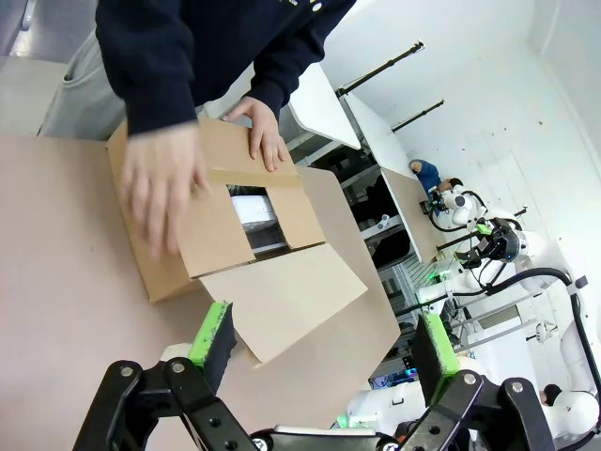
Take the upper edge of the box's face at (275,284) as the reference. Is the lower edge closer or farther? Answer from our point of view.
Closer.
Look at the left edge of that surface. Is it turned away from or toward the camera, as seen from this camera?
Toward.
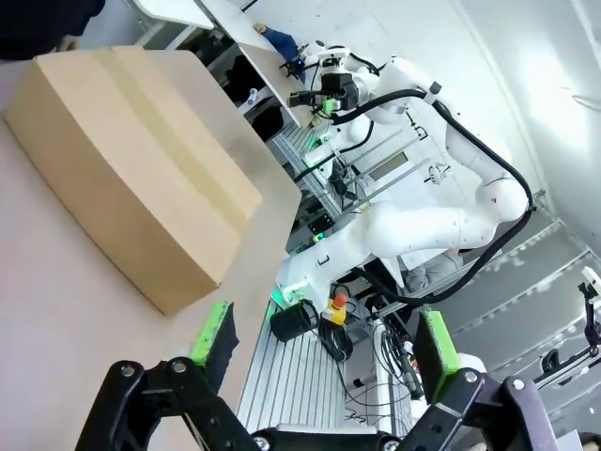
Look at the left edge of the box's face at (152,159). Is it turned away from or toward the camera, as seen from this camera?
Toward.
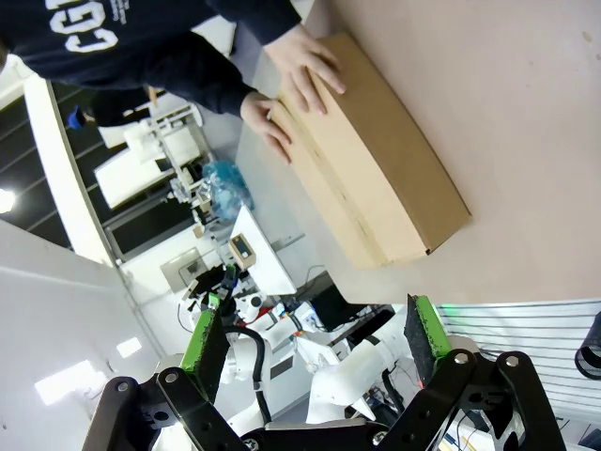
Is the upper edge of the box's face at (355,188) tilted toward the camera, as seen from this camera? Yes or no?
Yes.
